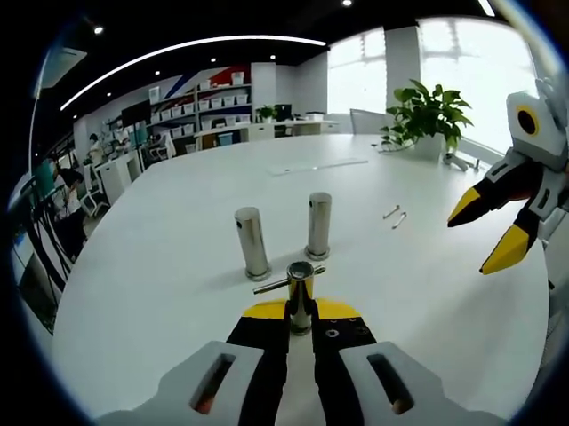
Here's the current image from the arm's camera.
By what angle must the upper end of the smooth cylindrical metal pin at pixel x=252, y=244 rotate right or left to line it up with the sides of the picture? Turn it right by 11 degrees.
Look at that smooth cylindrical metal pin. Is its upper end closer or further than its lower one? Closer.
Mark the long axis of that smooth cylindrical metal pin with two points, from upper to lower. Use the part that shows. x=246, y=207 and x=260, y=280
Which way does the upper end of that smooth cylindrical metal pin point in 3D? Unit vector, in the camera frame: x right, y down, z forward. x=-0.04, y=-0.87, z=-0.49
